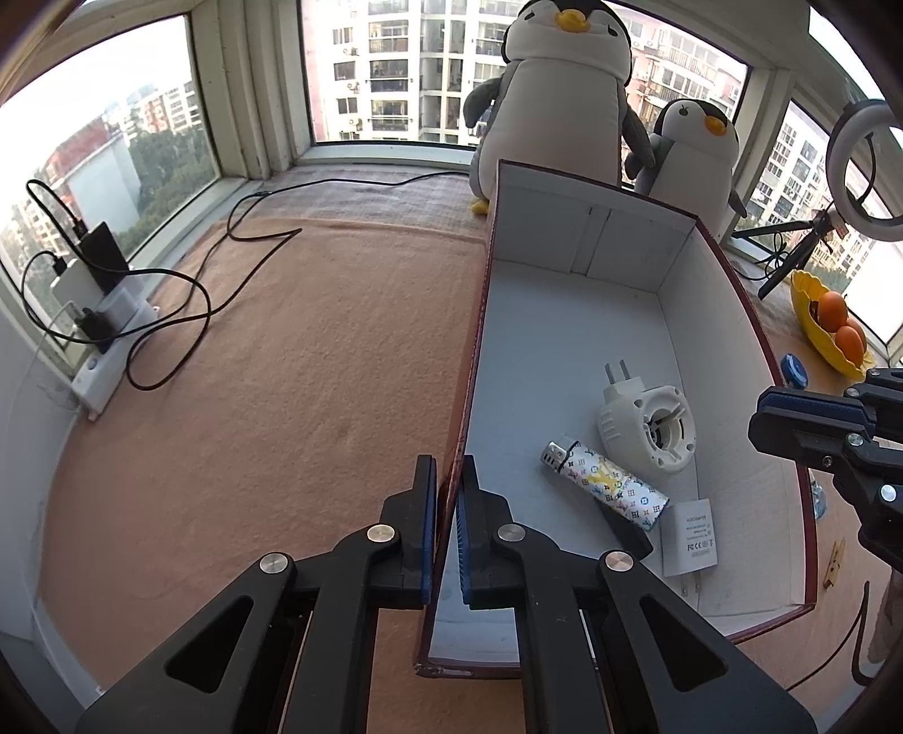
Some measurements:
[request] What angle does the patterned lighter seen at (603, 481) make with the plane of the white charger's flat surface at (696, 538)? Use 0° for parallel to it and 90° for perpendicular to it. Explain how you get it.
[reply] Ends: right (659, 519); left (548, 443)
Axis, left to right (right, down, forward): x=0.72, y=0.47, z=-0.51
Other normal: x=-0.01, y=-0.59, z=-0.81
Result: 7 degrees
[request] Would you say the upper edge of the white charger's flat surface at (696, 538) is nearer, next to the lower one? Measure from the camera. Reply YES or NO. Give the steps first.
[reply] Normal (right, down, forward): x=-0.01, y=-0.59, z=-0.81
Result: NO
